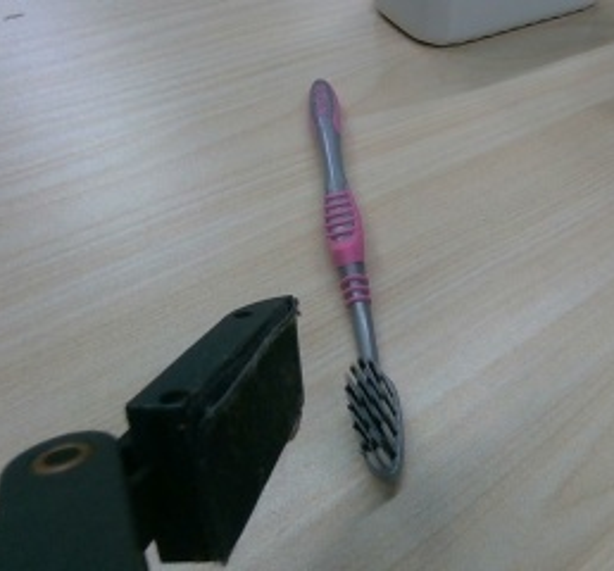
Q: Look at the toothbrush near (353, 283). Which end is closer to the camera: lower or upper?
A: the lower end
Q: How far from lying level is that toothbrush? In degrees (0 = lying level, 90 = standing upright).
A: 2 deg
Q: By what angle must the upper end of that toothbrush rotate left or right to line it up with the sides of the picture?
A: turn it 10 deg right
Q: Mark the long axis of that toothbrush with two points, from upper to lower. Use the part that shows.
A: (318, 79) and (388, 482)
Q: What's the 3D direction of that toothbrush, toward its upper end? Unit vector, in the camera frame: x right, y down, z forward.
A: [-0.09, -0.80, 0.59]
